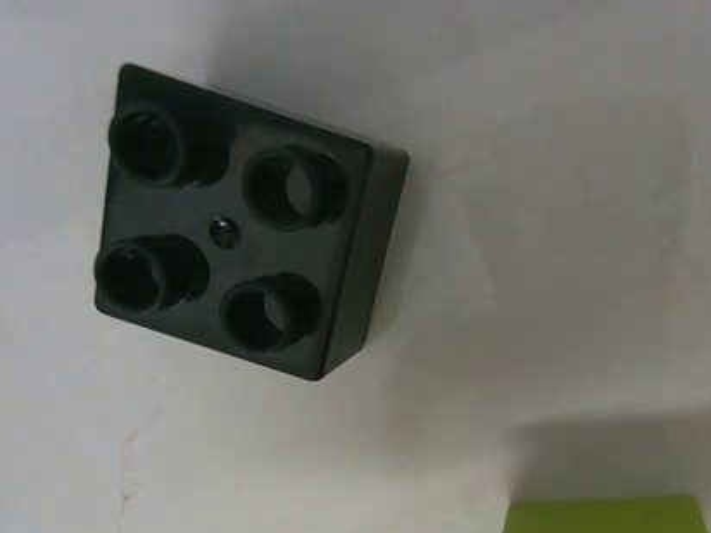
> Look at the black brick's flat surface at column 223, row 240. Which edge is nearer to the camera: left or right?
Right
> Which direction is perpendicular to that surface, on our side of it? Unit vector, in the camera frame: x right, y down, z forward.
[-0.26, 0.10, -0.96]
